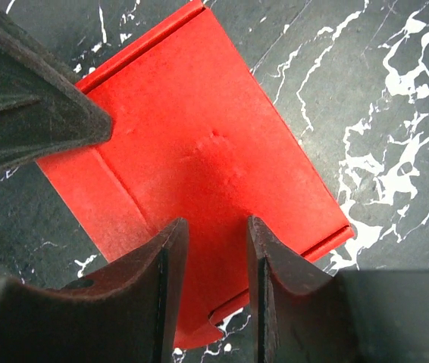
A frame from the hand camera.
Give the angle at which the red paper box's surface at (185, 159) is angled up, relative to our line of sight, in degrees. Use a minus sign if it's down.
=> 0
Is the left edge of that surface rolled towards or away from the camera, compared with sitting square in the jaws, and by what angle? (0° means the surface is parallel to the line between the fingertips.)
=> 2 deg away from the camera.
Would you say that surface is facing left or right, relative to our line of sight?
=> Left.
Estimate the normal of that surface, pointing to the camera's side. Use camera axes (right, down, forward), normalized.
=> x=-0.08, y=0.07, z=-0.99
